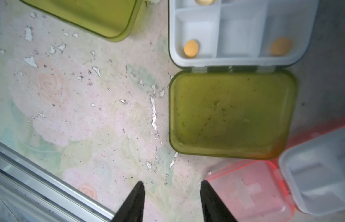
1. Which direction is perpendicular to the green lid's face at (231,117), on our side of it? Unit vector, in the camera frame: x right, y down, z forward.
x=-0.12, y=0.24, z=-0.96
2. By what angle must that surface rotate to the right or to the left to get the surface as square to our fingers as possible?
turn it right by 9 degrees
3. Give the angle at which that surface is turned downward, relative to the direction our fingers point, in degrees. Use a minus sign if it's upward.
-11
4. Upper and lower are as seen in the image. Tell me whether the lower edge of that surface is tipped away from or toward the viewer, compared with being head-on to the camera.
away
